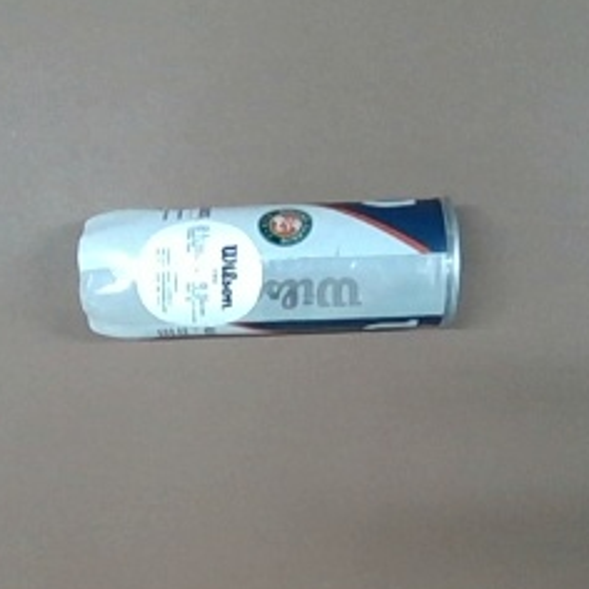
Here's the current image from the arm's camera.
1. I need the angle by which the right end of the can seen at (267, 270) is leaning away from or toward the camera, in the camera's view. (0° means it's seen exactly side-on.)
0 degrees
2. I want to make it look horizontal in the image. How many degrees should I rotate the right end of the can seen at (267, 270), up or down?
Turn it 2 degrees down
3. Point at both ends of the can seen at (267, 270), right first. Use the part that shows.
(458, 263) and (79, 278)
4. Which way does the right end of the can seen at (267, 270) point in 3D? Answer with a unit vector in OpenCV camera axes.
x=1.00, y=-0.03, z=0.02
